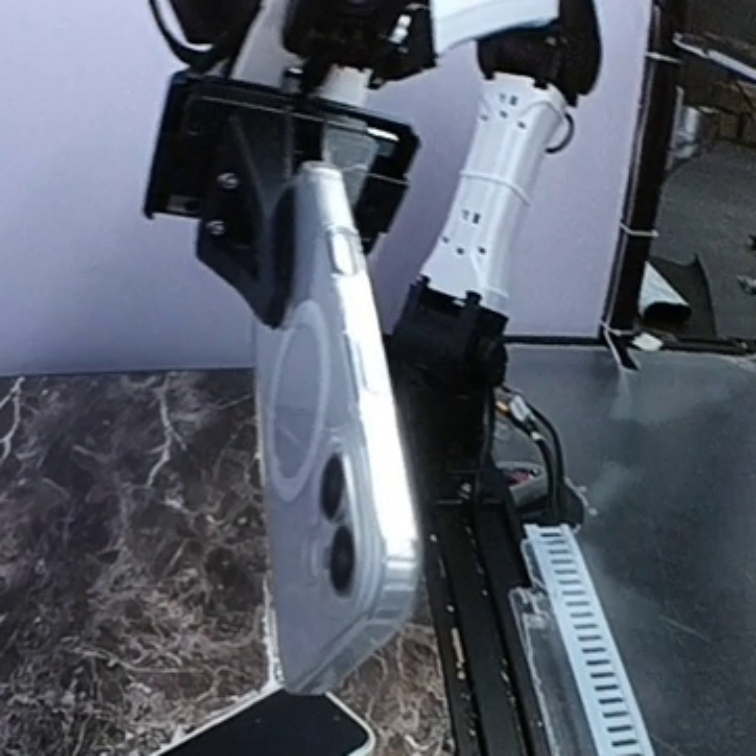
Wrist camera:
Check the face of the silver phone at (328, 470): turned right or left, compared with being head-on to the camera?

Left.

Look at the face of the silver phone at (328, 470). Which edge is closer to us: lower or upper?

Lower.

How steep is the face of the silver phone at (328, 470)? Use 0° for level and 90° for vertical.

72 degrees.

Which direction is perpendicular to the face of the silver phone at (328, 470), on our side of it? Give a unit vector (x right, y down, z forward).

(-0.90, -0.17, -0.41)

